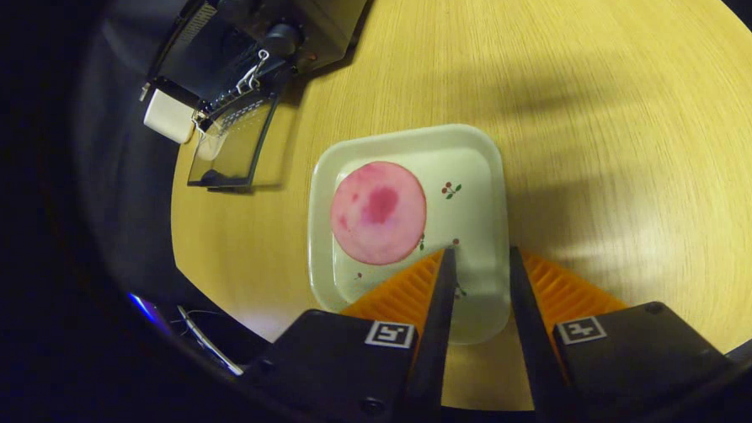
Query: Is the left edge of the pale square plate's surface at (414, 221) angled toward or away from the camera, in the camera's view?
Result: away from the camera
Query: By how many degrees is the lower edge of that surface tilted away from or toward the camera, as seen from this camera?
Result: 3 degrees toward the camera
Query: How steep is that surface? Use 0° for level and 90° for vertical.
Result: 2 degrees
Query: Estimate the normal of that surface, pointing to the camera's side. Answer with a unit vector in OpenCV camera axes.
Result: [-0.56, -0.09, -0.82]
